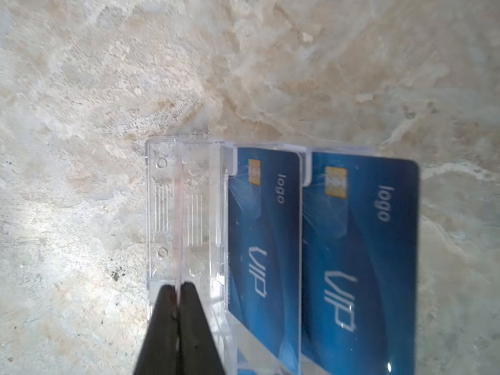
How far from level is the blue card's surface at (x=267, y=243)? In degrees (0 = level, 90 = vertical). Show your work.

Normal (right, down, forward): (-0.78, 0.12, -0.62)
Up: (0.16, 0.20, -0.97)
Result: 60 deg.

